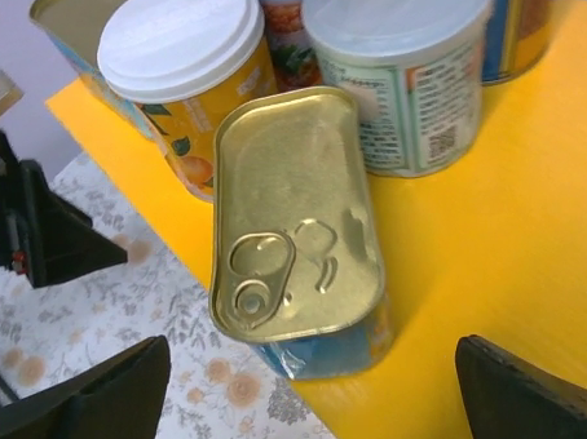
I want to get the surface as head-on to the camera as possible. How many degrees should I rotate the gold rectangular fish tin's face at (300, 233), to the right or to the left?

turn it 15° right

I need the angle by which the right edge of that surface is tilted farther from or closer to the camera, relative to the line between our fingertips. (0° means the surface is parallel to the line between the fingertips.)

11° closer

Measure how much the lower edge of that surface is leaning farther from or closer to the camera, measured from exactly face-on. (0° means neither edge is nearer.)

31° closer

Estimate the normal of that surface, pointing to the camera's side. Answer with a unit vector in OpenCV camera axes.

(-0.23, -0.52, -0.82)

